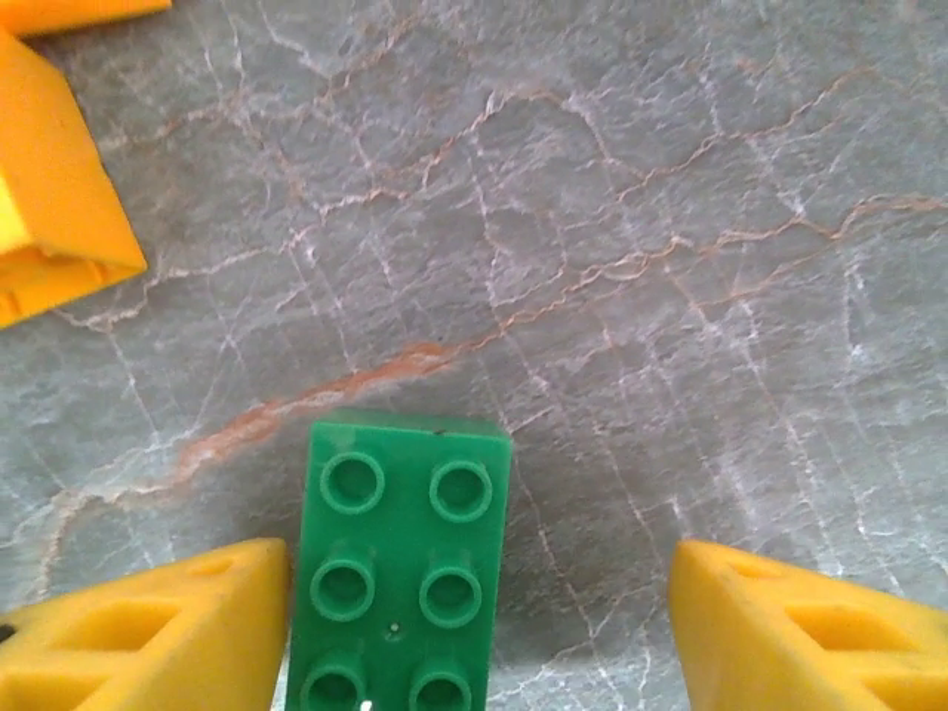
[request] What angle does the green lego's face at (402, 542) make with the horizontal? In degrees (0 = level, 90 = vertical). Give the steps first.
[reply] Normal (right, down, forward): (0.06, 0.01, -1.00)
Up: (0.07, 0.03, -1.00)
Result: 1 degree
